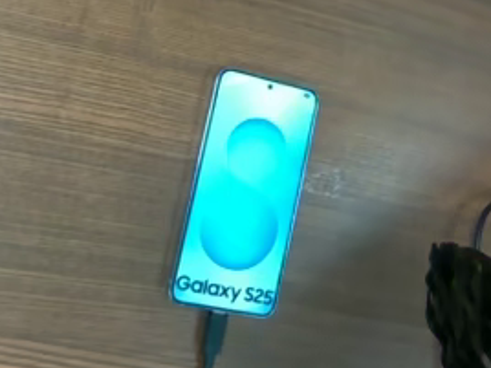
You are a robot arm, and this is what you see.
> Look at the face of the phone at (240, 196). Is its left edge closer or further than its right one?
closer
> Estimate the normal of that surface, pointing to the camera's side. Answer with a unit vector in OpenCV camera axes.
[0.35, 0.13, -0.93]
